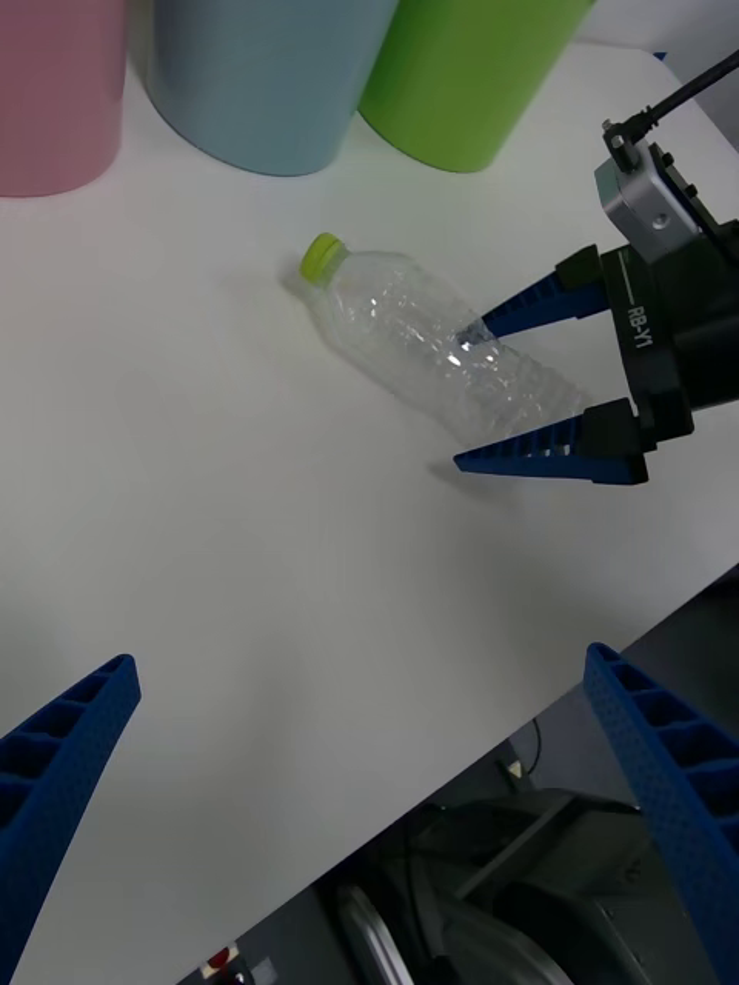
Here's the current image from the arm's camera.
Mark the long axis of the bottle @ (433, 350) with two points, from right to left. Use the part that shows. (561, 439) and (301, 261)
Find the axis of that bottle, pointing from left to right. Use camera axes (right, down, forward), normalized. (0.83, 0.49, 0.26)
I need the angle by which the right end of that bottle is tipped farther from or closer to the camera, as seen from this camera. 14° farther from the camera
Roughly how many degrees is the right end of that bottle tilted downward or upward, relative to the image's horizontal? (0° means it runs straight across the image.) 34° downward
